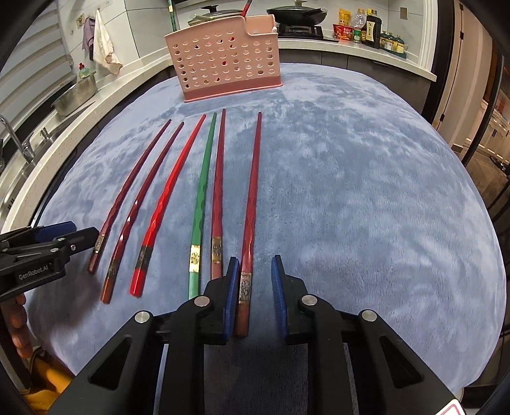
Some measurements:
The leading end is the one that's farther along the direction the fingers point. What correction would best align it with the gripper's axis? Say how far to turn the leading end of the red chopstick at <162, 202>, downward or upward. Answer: Turn it 41 degrees downward
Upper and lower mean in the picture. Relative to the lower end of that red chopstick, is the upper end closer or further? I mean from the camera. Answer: Further
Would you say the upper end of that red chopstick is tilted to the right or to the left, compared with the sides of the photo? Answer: To the right
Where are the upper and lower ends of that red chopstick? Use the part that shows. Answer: <205, 114> and <134, 296>
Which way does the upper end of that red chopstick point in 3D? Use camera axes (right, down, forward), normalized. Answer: (0.06, -0.80, 0.59)
